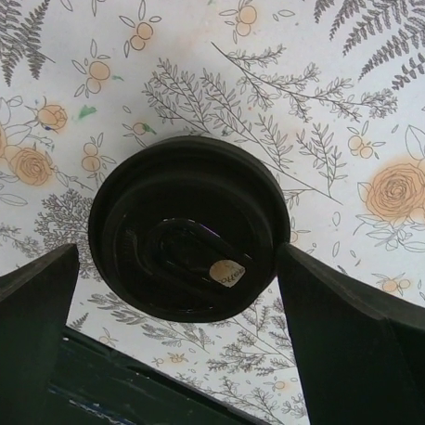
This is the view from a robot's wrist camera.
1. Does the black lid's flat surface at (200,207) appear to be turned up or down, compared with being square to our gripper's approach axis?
Up.
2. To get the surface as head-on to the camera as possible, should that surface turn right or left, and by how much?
Turn it right by 2°.
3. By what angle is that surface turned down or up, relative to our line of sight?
Down by 24°.
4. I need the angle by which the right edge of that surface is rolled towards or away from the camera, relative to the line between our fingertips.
Towards by 4°.
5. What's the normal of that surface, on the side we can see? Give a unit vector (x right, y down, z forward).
(0.00, 0.42, -0.91)
